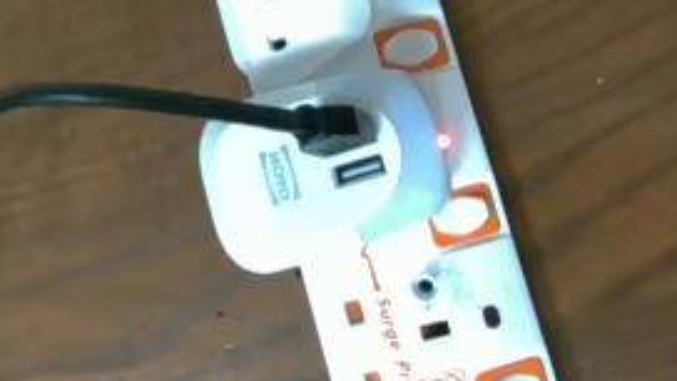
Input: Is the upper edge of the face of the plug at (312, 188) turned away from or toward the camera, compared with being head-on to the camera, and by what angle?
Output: toward the camera by 3 degrees
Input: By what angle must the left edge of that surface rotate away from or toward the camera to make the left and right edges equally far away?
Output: turn it toward the camera by 10 degrees
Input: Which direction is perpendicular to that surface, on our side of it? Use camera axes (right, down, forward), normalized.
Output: (-0.14, 0.05, -0.99)
